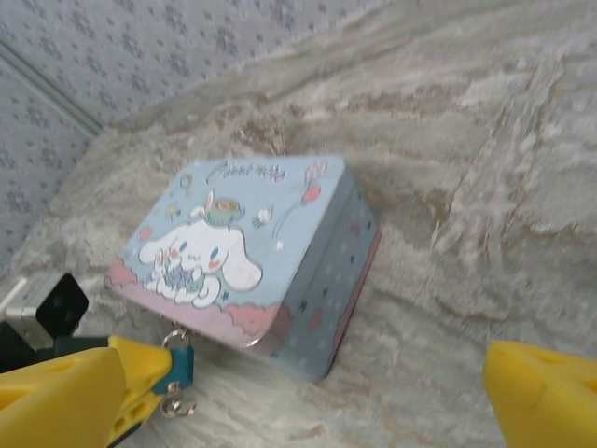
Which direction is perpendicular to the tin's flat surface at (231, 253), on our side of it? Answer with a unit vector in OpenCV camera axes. (-0.48, -0.55, -0.68)
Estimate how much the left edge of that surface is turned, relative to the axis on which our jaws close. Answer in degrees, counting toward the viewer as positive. -28
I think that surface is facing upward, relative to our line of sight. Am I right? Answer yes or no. Yes
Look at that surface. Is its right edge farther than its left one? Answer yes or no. No
